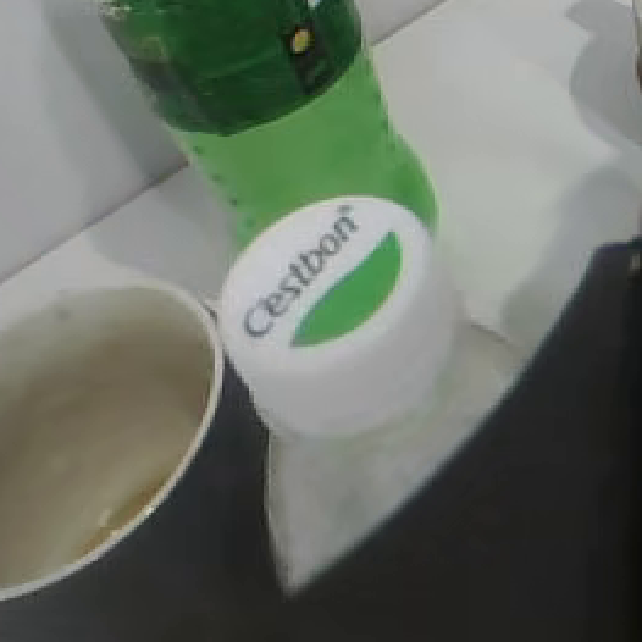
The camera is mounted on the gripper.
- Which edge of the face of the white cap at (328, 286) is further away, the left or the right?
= Left.
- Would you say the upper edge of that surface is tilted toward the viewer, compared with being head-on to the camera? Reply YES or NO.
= NO
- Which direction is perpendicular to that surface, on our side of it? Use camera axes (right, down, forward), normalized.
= [-0.32, -0.54, -0.78]
